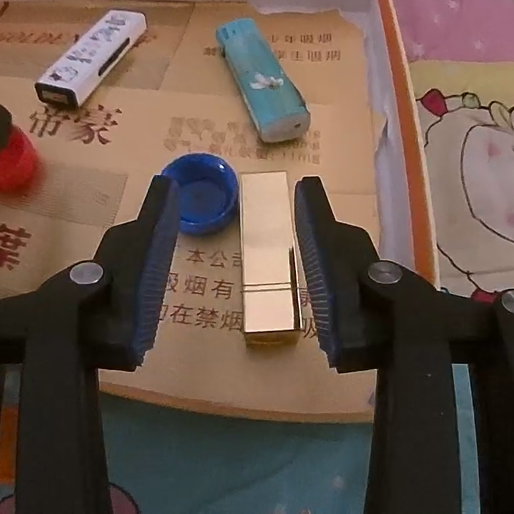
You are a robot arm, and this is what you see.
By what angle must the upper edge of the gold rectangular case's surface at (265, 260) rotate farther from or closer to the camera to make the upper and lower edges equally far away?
turn it 23 degrees closer to the camera
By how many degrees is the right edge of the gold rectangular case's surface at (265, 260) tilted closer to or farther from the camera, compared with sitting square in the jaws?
4 degrees closer
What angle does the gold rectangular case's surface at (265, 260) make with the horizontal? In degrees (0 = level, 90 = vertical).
1 degree
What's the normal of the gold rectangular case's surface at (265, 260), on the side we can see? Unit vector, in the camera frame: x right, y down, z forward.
x=-0.03, y=-0.40, z=-0.91
